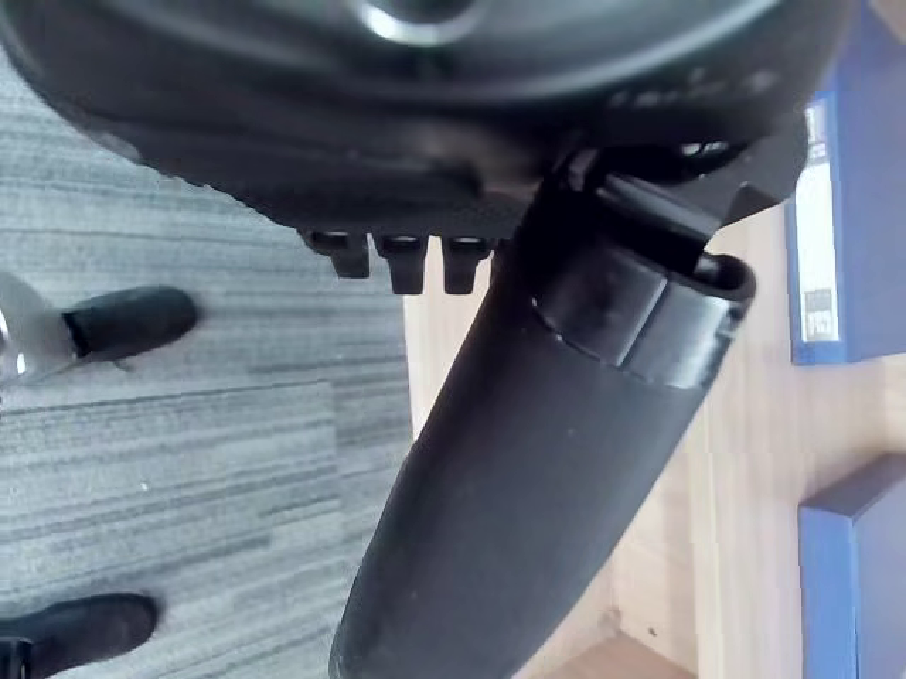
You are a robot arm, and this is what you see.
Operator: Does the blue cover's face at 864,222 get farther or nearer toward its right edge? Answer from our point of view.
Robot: farther
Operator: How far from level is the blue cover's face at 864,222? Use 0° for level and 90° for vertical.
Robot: 2°
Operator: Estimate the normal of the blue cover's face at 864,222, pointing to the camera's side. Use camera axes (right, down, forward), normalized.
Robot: x=0.45, y=-0.05, z=-0.89
